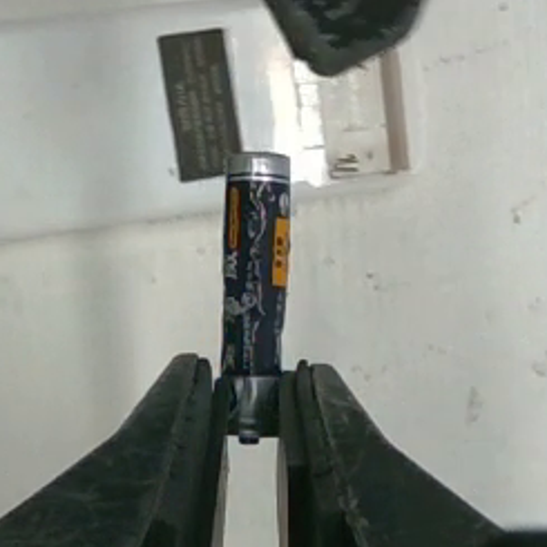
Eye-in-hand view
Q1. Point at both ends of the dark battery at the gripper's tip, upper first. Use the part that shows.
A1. 257,154 and 250,441

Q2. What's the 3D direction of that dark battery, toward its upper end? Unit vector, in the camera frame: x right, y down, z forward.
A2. x=0.02, y=-1.00, z=0.03

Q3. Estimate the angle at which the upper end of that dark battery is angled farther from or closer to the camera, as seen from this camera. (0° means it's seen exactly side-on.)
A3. 0°.

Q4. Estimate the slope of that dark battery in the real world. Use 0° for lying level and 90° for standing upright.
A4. 8°.

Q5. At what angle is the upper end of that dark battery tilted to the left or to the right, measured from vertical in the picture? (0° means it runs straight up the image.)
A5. To the right by 1°.

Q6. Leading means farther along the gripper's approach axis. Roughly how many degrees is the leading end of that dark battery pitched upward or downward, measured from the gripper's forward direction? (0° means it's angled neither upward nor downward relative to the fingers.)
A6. Upward by 38°.

